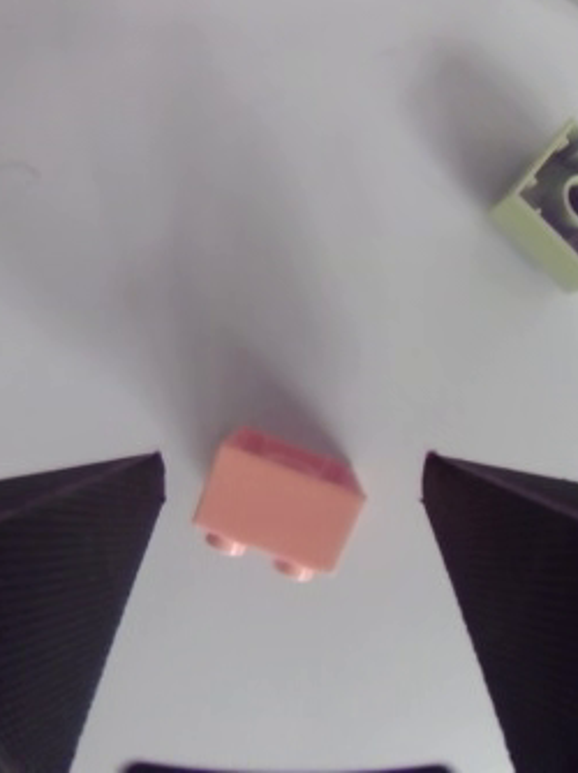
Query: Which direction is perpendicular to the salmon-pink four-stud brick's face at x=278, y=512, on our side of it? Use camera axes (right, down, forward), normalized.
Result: x=-0.05, y=0.04, z=-1.00
